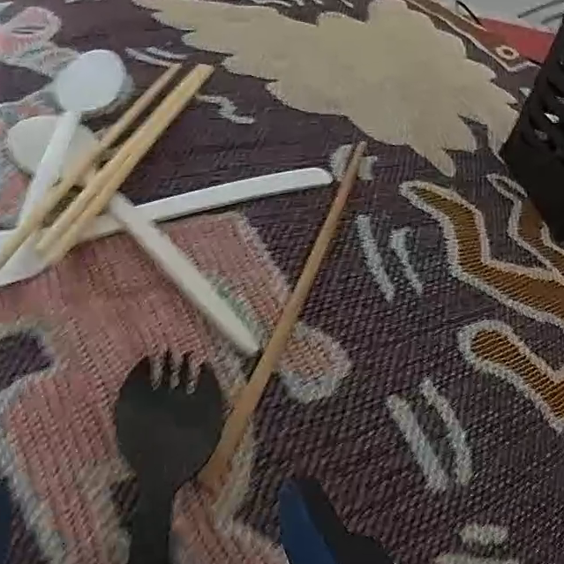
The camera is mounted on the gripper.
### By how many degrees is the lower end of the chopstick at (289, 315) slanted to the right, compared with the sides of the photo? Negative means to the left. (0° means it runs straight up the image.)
-25

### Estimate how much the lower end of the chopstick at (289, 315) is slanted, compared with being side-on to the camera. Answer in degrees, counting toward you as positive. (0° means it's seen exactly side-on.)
43

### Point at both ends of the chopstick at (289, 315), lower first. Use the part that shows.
(205, 486) and (364, 141)

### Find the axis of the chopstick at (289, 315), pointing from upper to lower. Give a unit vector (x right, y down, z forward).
x=-0.34, y=0.68, z=-0.65

